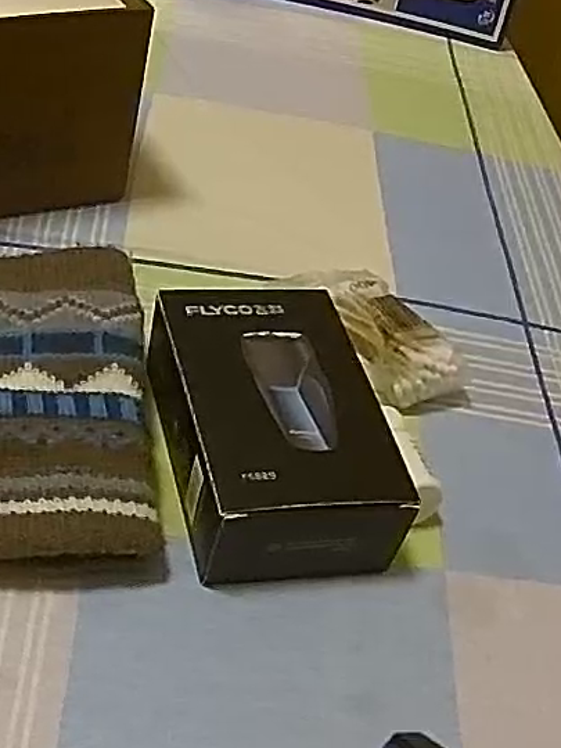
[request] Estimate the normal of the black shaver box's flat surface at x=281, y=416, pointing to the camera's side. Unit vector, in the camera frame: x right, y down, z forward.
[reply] x=0.21, y=-0.73, z=-0.65
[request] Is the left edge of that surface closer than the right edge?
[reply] yep
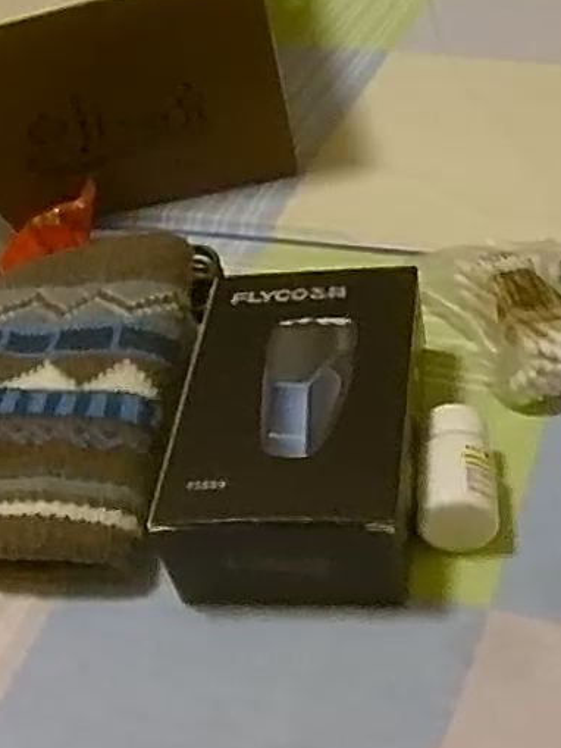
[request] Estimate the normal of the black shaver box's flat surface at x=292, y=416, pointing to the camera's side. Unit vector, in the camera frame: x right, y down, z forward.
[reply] x=-0.18, y=-0.72, z=-0.67
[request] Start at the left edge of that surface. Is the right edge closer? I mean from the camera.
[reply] yep
